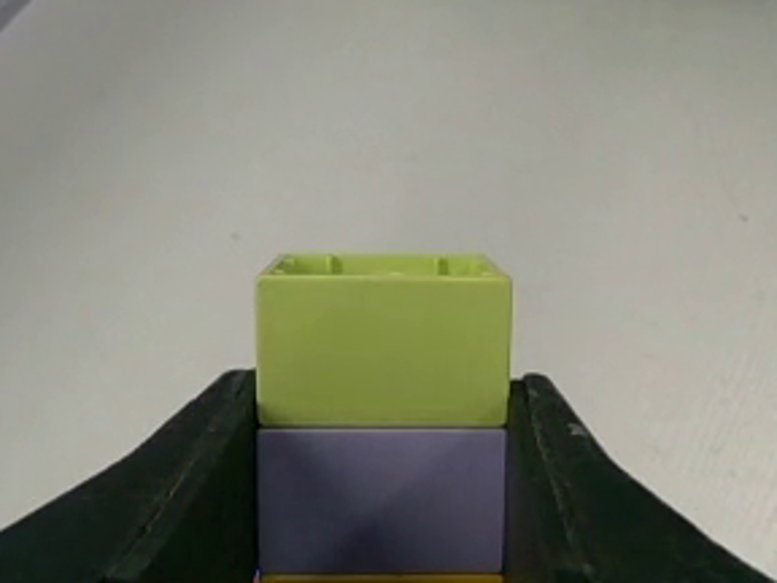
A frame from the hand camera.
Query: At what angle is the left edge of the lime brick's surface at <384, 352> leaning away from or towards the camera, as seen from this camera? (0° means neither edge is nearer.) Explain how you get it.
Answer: Normal (right, down, forward): x=-0.01, y=0.15, z=-0.99
Result: away by 1°
